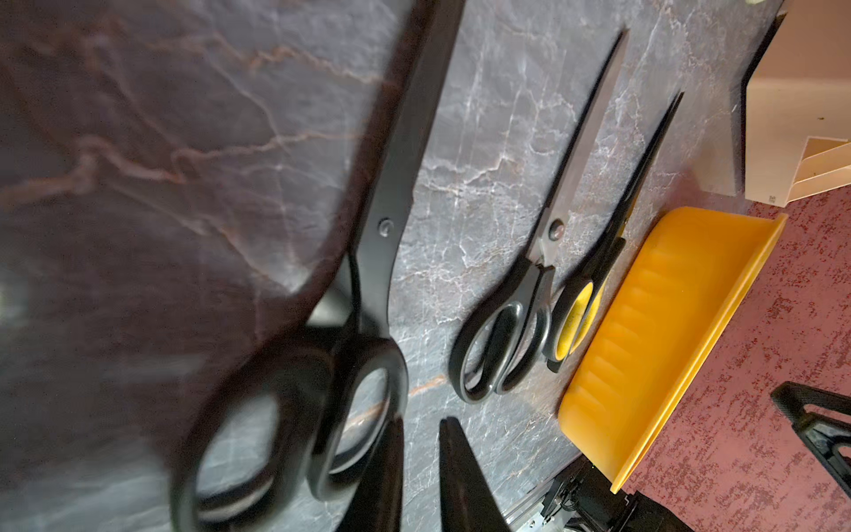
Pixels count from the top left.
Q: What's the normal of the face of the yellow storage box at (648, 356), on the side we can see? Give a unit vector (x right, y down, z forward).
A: x=-0.82, y=-0.21, z=-0.53
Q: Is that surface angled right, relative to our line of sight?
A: No
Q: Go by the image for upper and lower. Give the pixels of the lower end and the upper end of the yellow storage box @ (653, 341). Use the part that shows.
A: (582, 465) and (732, 201)
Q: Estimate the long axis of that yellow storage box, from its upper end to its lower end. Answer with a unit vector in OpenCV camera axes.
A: x=-0.37, y=0.91, z=0.20
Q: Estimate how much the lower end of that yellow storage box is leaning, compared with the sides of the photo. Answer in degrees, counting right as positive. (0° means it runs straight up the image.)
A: -30
